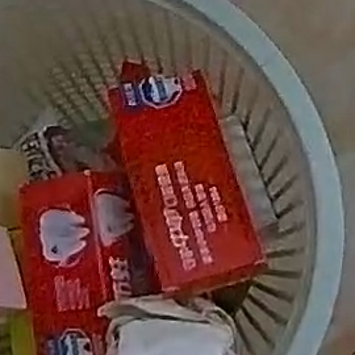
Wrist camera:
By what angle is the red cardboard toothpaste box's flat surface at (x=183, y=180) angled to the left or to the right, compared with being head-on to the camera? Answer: left by 8°
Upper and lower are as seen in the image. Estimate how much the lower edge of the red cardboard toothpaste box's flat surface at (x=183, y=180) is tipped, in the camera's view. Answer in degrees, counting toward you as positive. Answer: 15
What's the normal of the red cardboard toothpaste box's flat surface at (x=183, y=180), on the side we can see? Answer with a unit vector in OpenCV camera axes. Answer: x=-0.14, y=-0.26, z=-0.96
